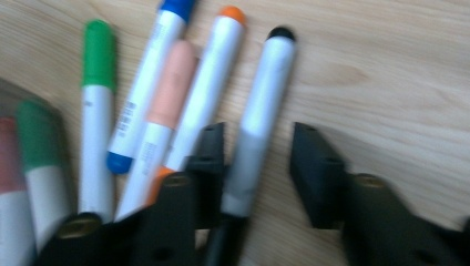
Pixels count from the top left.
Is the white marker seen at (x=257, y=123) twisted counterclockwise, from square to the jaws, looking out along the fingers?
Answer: no
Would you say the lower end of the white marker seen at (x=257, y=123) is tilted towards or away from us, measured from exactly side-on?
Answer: towards us
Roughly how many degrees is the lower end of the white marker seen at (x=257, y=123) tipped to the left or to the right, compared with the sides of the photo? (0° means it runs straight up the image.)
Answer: 16 degrees to the left
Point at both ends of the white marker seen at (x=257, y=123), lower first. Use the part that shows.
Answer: (x=231, y=215) and (x=285, y=28)
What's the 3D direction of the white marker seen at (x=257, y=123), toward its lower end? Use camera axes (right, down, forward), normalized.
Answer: x=-0.28, y=0.96, z=-0.09
